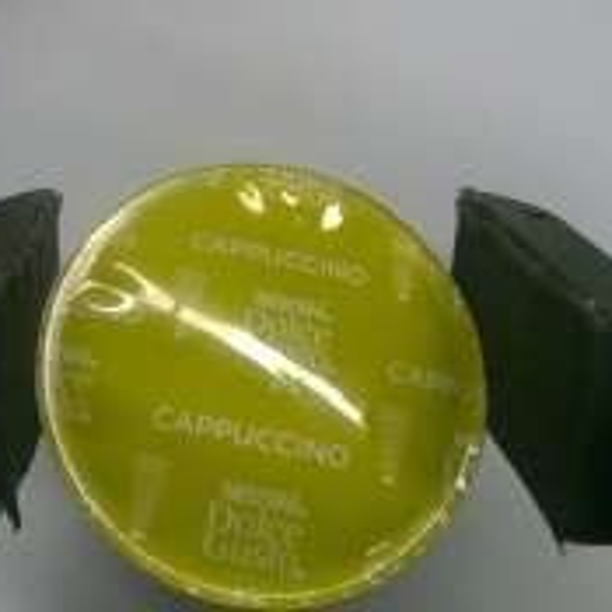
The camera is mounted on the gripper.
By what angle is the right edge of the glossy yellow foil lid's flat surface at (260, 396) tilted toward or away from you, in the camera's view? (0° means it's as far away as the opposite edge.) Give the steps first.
Normal (right, down, forward): x=0.15, y=-0.20, z=-0.97
Result: Away from me by 6°.

